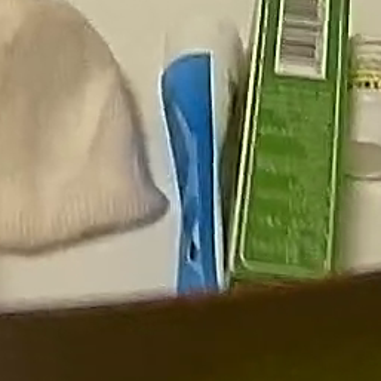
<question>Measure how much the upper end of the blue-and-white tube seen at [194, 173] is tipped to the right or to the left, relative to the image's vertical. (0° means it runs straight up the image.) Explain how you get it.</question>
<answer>Ends: upper [183, 54]; lower [205, 291]
Result: 5 deg to the left</answer>
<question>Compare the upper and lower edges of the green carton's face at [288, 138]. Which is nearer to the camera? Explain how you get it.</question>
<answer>Normal (right, down, forward): [0.06, -0.50, -0.87]
Result: the lower edge</answer>
